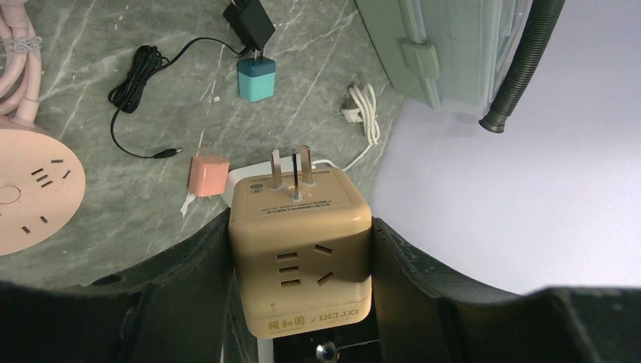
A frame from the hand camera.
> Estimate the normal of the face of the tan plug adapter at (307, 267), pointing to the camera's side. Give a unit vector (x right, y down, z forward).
x=0.16, y=0.32, z=-0.93
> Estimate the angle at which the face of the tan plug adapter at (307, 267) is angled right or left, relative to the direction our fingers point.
11 degrees right
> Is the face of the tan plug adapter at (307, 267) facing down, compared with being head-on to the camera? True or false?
true
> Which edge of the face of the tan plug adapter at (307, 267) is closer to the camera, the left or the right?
the left edge
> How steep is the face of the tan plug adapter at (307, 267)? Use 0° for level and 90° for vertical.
46 degrees
